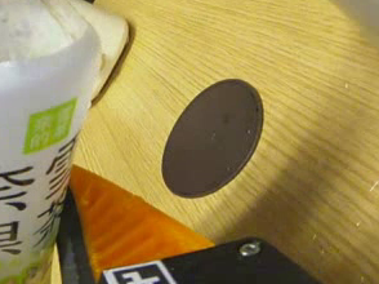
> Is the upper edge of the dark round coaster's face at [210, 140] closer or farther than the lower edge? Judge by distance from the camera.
Farther.
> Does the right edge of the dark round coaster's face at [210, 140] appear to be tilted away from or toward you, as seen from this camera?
Toward.
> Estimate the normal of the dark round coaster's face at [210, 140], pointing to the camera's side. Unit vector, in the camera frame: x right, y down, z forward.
x=-0.73, y=-0.21, z=-0.65
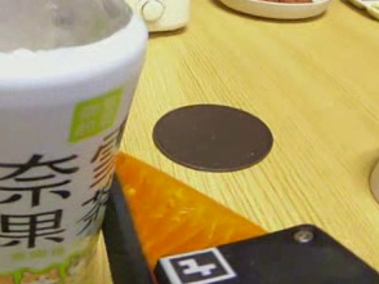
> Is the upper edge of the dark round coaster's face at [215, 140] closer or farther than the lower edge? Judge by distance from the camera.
Farther.
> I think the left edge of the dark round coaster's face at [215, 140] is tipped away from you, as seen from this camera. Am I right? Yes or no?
No.
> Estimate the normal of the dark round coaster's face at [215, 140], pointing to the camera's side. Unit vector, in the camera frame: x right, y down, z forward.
x=0.09, y=-0.70, z=-0.71
